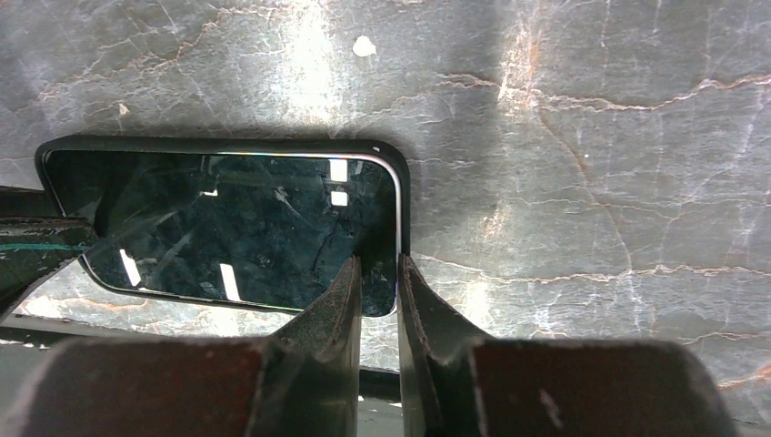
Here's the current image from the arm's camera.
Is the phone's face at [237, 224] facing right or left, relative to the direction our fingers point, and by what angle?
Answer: 11 degrees left.
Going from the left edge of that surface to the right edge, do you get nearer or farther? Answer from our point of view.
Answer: Nearer.
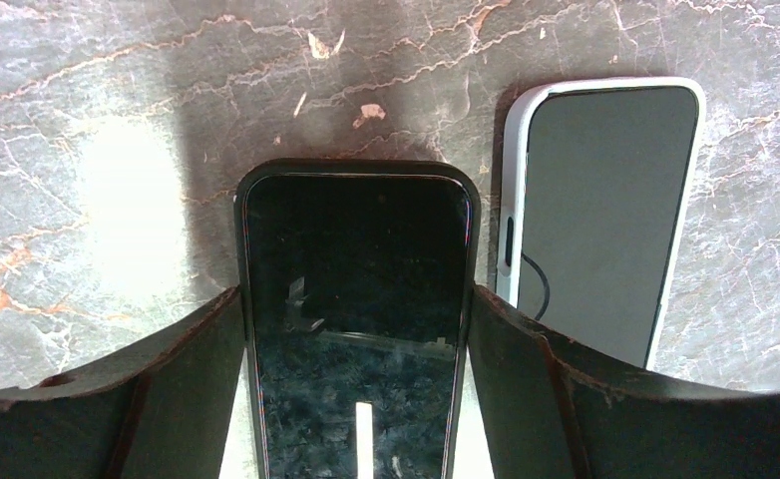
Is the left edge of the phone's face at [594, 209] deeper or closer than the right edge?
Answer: Closer.
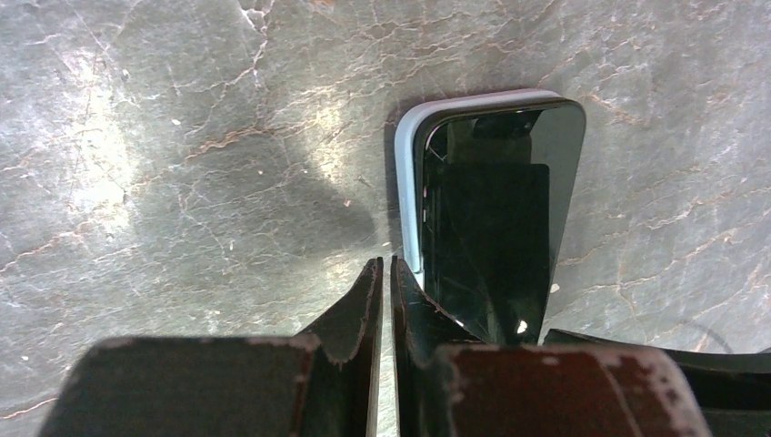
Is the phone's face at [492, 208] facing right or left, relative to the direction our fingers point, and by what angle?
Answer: 28 degrees right.
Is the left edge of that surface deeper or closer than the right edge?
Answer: Closer.
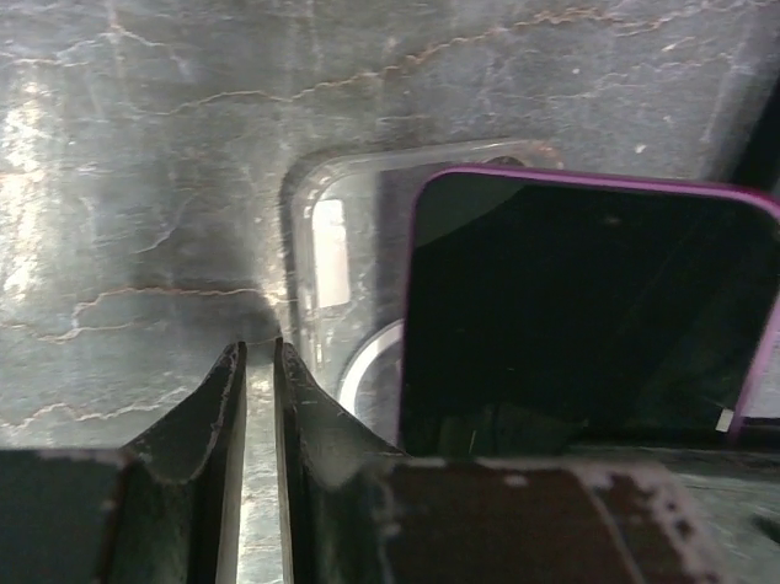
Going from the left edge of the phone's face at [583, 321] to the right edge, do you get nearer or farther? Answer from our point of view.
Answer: Nearer.
